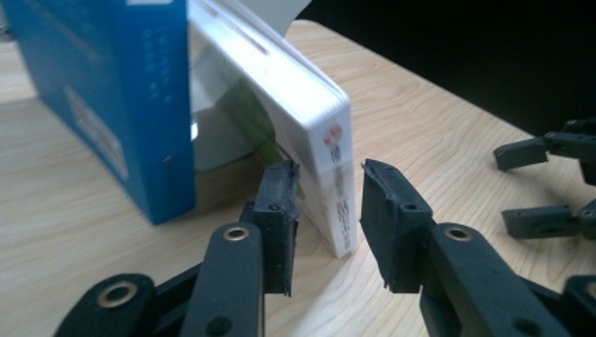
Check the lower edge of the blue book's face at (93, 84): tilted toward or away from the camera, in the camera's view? Away from the camera
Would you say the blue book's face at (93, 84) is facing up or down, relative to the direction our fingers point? Down
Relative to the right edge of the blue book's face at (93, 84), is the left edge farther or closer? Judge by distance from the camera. Farther
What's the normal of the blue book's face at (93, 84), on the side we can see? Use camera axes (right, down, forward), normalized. x=-0.65, y=0.41, z=-0.64
